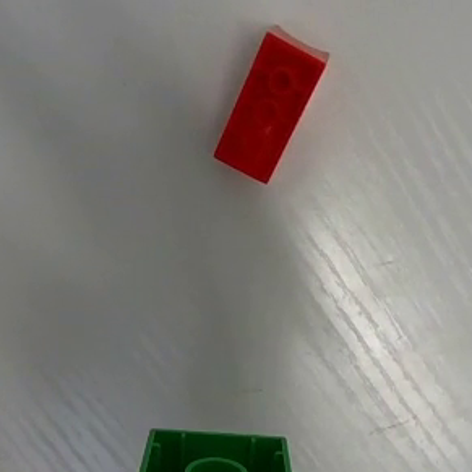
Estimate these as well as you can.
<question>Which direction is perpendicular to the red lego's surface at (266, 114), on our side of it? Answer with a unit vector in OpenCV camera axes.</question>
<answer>(-0.15, 0.28, -0.95)</answer>
